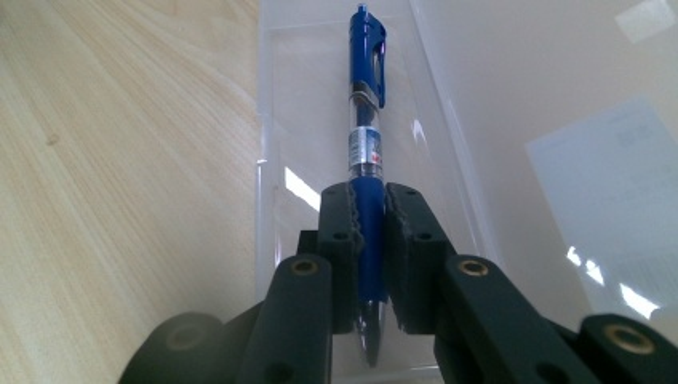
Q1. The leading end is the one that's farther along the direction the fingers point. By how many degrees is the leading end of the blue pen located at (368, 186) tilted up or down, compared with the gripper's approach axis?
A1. up by 48°

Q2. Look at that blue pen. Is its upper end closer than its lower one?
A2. no

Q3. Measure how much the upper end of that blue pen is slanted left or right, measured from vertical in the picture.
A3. left by 2°

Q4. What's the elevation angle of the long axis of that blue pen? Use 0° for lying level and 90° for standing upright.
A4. 3°

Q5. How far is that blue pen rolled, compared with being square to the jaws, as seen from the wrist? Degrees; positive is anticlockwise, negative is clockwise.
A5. 0

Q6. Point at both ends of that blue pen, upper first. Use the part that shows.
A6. (362, 5) and (374, 365)

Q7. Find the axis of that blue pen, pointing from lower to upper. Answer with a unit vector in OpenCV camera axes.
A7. x=0.01, y=-0.91, z=0.41

